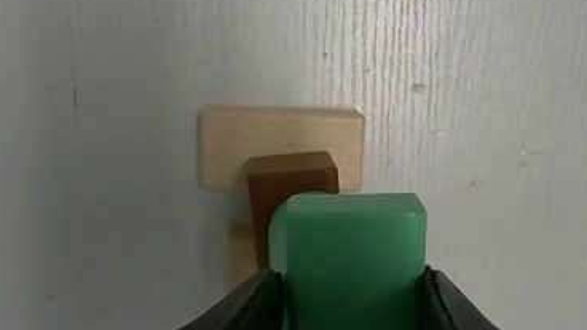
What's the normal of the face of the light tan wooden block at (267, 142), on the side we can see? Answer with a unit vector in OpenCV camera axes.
[0.04, 0.18, -0.98]
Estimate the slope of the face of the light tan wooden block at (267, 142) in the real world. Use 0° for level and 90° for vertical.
1°.
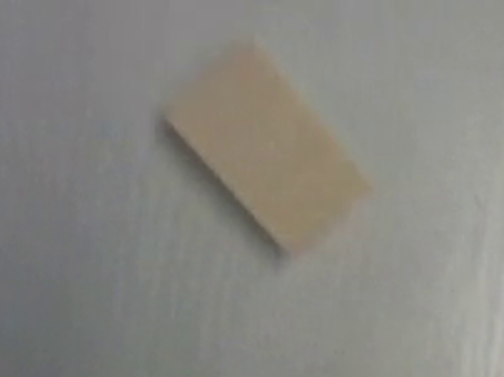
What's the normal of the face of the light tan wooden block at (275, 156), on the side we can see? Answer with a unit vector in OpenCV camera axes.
[-0.11, -0.20, -0.97]
